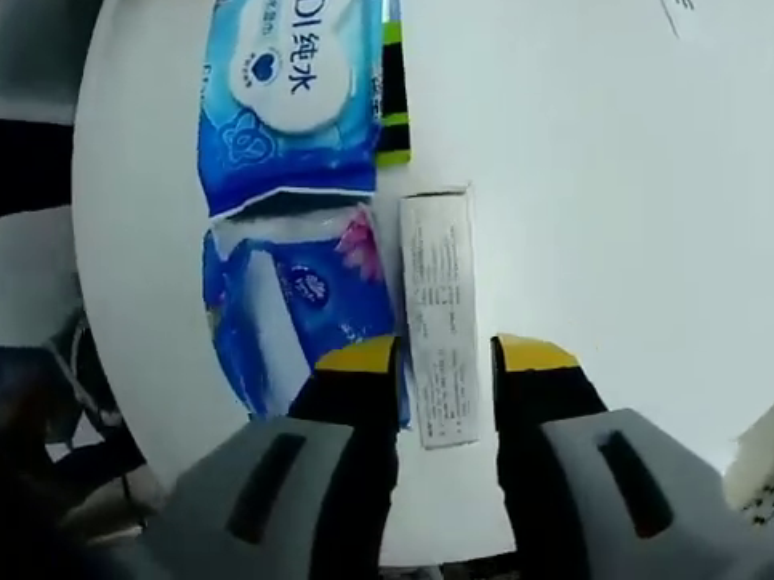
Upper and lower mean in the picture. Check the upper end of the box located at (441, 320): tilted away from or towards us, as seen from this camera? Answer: Towards us
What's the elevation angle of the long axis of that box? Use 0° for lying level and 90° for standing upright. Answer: 0 degrees
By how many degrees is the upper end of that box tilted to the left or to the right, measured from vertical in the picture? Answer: 4 degrees to the left
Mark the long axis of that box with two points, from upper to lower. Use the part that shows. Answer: (433, 192) and (450, 447)
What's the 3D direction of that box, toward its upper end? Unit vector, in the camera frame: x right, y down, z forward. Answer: x=-0.07, y=-0.97, z=-0.23
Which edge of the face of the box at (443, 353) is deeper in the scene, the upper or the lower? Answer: The lower edge
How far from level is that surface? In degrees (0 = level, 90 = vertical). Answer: 7 degrees
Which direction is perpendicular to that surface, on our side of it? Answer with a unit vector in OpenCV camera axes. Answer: x=0.02, y=0.24, z=-0.97
